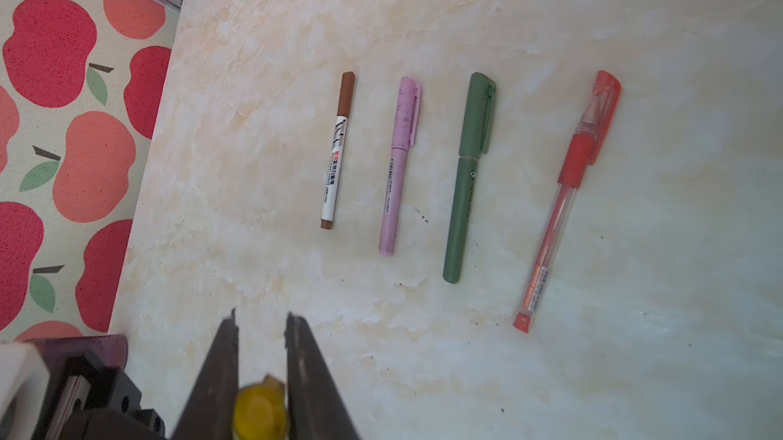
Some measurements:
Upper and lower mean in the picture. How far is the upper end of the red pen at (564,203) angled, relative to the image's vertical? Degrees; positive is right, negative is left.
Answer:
20
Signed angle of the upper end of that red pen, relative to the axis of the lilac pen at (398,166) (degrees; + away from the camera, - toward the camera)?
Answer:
-2
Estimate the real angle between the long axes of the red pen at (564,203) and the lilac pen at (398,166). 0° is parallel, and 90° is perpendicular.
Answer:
12 degrees
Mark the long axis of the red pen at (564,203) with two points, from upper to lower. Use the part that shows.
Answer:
(611,72) and (519,329)
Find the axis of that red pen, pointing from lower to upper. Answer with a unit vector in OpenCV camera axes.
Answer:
(0.37, -0.92, -0.10)
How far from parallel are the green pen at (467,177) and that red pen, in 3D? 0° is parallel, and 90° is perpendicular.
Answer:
9 degrees
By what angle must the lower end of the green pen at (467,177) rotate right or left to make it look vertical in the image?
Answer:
turn it right by 10 degrees
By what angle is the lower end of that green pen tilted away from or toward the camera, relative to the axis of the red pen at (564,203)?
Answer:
toward by 3 degrees
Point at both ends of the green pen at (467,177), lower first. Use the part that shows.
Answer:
(448,282) and (486,73)
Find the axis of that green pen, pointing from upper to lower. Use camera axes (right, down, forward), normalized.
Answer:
(-0.24, 0.97, 0.03)
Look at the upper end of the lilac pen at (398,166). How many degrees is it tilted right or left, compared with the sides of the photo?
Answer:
right by 9 degrees
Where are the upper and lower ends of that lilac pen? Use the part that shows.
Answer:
(413,77) and (383,255)
